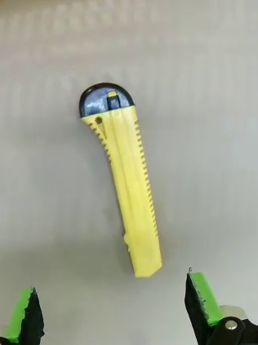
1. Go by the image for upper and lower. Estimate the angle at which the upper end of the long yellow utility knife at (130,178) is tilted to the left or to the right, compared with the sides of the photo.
To the left by 14 degrees
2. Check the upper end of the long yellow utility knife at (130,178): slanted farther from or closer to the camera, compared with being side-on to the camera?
Closer to the camera
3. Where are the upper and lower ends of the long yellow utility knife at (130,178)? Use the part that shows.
(103,82) and (152,275)
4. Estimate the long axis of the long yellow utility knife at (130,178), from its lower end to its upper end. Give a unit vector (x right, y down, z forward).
x=-0.24, y=-0.95, z=-0.19
